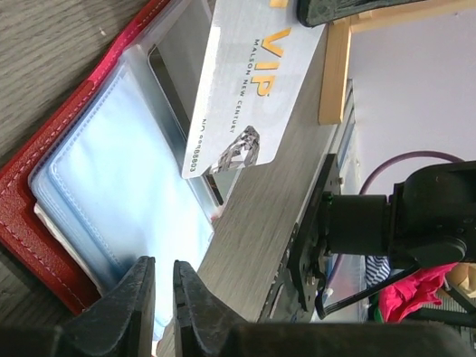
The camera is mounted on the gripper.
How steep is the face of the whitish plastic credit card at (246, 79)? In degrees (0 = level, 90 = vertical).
39 degrees
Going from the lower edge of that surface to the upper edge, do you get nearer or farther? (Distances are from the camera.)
nearer
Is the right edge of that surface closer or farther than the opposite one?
farther
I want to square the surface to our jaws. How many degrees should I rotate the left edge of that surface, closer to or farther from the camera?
turn it 31 degrees farther from the camera
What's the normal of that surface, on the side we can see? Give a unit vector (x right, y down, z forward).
[0.61, 0.56, -0.56]
